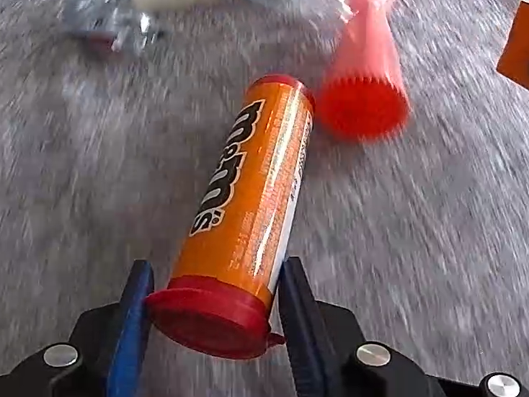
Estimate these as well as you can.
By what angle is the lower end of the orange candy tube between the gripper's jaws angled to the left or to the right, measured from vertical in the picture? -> 15° to the left
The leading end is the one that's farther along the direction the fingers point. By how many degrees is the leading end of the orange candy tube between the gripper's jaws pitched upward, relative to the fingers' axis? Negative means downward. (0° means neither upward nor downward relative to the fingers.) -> 30
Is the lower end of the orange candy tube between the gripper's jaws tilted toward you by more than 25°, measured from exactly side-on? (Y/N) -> Y
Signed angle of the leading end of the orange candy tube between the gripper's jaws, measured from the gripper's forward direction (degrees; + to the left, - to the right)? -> -17
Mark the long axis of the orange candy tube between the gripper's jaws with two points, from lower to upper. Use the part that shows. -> <204, 353> and <280, 74>
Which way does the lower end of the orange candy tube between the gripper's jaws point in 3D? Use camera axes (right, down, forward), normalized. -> (-0.18, 0.75, -0.64)
